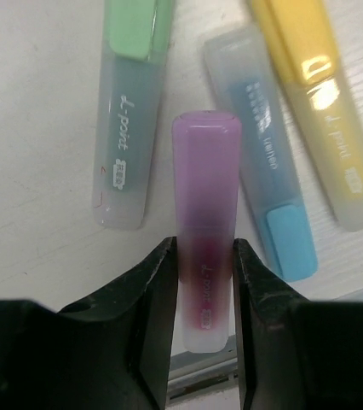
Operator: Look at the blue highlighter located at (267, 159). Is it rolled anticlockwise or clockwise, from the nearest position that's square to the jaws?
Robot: anticlockwise
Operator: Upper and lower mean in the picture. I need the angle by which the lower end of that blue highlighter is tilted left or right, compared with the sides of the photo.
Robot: 14 degrees right
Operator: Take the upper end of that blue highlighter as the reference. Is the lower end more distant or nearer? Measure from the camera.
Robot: more distant
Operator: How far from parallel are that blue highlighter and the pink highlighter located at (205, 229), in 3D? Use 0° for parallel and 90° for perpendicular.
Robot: 19 degrees
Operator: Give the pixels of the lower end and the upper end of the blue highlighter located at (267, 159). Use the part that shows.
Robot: (297, 280) and (233, 31)
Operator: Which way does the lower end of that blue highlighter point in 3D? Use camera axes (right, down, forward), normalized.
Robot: x=0.33, y=0.89, z=0.31
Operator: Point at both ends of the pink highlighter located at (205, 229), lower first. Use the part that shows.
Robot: (205, 352) and (206, 111)
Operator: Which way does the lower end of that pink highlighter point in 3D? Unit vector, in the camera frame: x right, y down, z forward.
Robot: x=0.03, y=0.89, z=0.45
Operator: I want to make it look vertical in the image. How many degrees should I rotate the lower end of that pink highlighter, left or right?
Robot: 0 degrees
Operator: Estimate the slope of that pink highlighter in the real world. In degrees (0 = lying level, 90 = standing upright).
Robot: 2 degrees
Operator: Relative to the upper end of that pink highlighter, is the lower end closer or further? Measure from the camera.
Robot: further
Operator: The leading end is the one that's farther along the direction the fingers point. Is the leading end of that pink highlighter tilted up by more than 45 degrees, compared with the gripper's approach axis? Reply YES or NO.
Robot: YES
